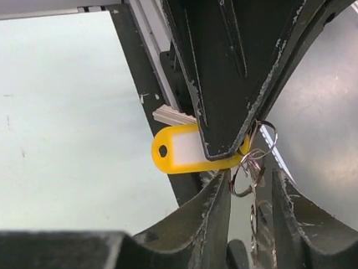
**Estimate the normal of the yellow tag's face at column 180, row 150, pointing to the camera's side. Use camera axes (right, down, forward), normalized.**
[-0.55, 0.04, -0.84]

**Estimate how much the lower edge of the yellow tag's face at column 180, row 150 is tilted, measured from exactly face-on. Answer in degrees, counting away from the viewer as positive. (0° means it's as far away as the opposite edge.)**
6

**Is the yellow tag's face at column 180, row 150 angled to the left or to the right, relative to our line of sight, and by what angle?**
33° left

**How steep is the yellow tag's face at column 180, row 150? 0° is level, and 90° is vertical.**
49°

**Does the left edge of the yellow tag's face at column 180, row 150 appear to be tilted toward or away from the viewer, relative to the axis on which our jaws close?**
Away

